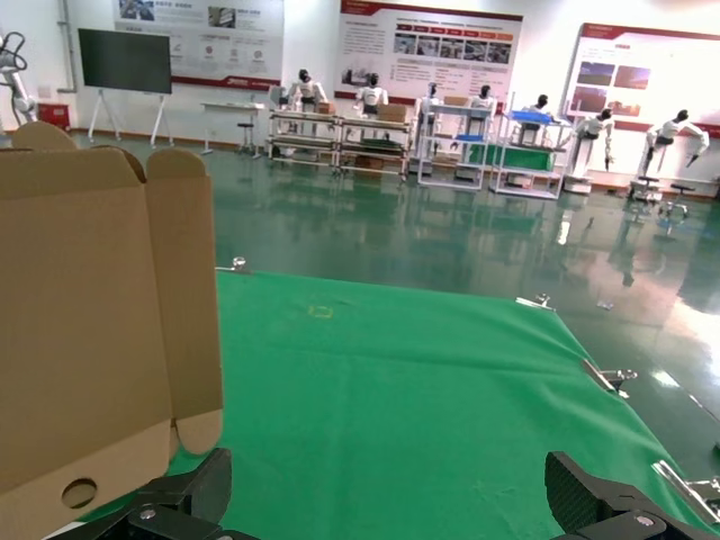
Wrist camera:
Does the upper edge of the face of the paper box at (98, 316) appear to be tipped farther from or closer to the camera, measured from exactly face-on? Closer to the camera.
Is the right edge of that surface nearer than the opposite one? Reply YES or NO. NO
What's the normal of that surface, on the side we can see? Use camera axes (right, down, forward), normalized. (0.64, 0.34, -0.69)
